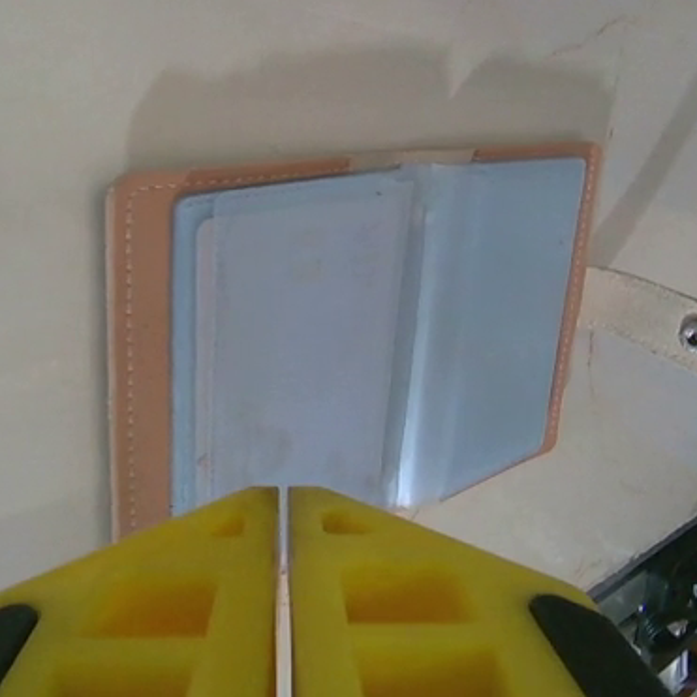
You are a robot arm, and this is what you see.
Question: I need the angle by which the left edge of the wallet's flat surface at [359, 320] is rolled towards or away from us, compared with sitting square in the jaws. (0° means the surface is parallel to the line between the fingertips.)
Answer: 37° towards

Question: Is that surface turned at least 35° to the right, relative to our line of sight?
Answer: yes

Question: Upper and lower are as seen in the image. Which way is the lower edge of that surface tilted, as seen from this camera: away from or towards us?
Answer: away

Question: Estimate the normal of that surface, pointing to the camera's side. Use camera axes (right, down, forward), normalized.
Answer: x=0.67, y=0.31, z=-0.67

